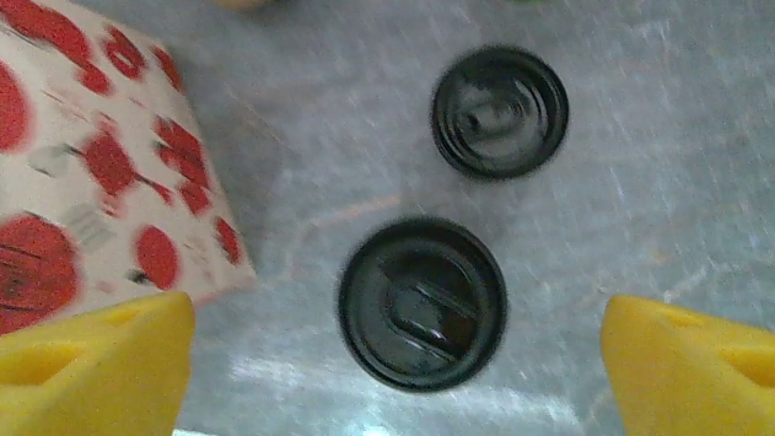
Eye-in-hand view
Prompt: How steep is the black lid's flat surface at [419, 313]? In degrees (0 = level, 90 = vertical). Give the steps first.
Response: Normal (right, down, forward): (-0.19, 0.06, -0.98)
Up: (-0.16, 0.06, -0.99)
Result: 2°.

